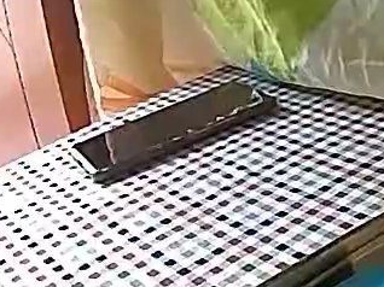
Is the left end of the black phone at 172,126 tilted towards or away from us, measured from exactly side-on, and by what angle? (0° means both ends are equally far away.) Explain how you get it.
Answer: Ends: left 77,168; right 269,87
Axis, right to left (right, down, forward): (-0.87, 0.36, -0.34)
Result: 19 degrees towards
